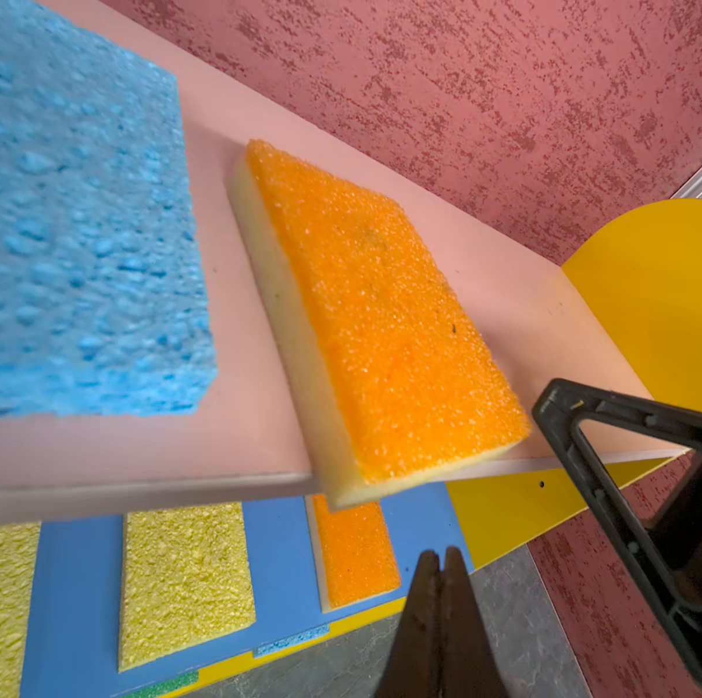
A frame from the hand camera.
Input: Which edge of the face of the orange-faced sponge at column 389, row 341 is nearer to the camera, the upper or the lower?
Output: The lower edge.
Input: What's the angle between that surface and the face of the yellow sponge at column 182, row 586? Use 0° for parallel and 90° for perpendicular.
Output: 2 deg.
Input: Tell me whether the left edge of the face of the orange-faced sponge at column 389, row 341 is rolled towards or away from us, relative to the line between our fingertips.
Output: Towards us.
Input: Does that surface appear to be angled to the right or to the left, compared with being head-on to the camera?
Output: To the right.
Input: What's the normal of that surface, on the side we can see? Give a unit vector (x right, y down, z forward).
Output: [0.49, -0.59, -0.64]
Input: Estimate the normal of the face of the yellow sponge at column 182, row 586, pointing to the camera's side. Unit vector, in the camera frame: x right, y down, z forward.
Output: [0.49, -0.61, -0.63]
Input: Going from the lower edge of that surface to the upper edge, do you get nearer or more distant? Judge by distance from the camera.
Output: More distant.
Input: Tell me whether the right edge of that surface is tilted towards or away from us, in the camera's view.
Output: Away from us.
